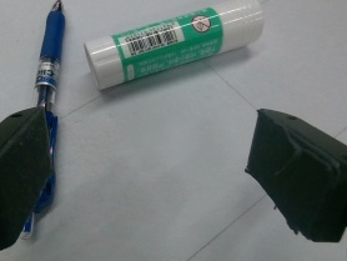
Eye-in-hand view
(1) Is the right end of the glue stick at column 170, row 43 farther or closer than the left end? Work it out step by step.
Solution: Ends: right column 263, row 19; left column 89, row 66
Axis, left to right (right, down, forward): x=0.91, y=-0.29, z=0.28
Result: farther
